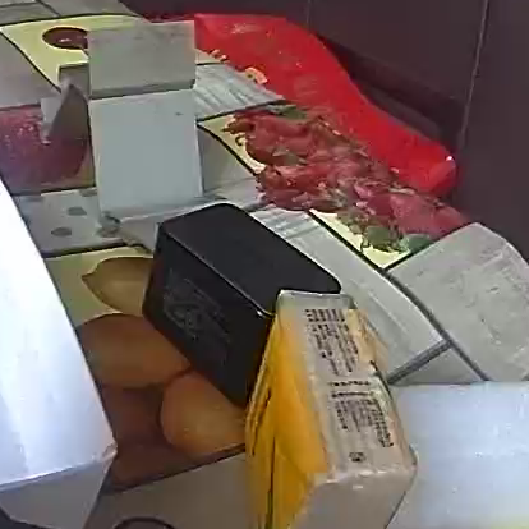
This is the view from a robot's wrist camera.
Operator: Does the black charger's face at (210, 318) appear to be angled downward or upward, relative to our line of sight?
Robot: downward
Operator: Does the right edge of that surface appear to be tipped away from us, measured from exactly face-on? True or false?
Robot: false
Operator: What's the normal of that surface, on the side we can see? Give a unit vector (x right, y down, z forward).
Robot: x=-0.66, y=0.22, z=-0.72
